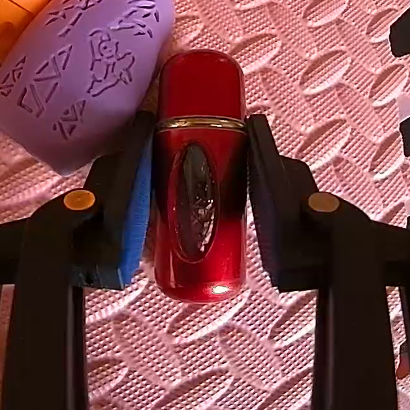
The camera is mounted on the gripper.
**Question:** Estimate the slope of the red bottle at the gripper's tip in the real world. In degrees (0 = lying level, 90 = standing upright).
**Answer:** 6°.

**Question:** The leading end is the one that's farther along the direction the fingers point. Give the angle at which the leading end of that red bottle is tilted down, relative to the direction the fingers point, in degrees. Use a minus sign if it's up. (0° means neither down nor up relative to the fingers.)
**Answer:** -49

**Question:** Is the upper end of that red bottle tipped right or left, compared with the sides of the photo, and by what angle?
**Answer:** 3° right.

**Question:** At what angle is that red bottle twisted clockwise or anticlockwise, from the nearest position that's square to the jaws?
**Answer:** 4° clockwise.

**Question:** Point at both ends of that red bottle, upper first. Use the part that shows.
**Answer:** (205,50) and (192,302)

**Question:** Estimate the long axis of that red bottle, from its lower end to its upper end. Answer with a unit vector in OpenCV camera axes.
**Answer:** (0.05, -1.00, -0.01)

